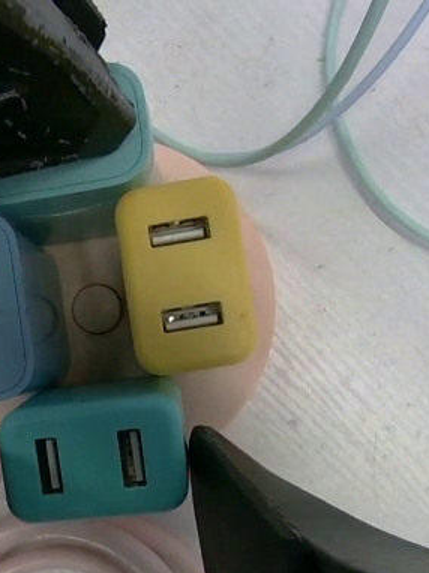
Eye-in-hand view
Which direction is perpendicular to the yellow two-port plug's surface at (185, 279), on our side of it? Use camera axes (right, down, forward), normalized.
(0.06, -0.11, -0.99)
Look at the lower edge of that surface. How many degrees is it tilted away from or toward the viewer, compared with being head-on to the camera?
Toward the viewer by 7 degrees.
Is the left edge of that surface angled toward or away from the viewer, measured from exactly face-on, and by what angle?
Toward the viewer by 1 degree.
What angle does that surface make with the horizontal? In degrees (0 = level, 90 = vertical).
0 degrees.
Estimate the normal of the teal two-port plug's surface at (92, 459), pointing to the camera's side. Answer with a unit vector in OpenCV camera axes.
(0.11, -0.07, -0.99)
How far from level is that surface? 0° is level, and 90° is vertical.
4 degrees.
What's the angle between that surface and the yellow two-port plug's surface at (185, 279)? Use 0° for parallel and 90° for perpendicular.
4 degrees.
